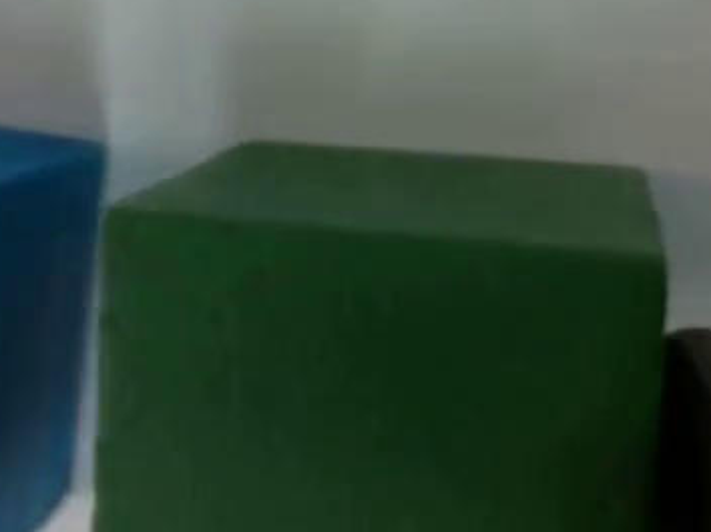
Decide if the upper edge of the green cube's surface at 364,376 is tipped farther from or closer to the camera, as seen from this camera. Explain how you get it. Normal (right, down, forward): x=-0.17, y=0.13, z=-0.98
Result: closer
